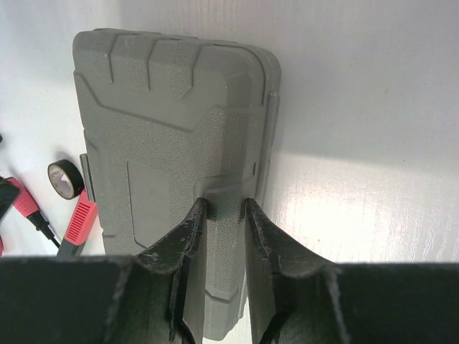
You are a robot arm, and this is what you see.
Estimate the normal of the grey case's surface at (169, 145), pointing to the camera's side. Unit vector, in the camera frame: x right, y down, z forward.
x=-0.48, y=0.39, z=-0.79
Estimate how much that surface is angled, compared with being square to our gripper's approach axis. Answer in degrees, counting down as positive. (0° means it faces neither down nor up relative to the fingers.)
-25
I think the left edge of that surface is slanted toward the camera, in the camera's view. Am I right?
No.
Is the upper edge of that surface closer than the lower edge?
Yes.
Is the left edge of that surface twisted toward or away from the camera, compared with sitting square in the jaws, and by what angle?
Away by 29°.
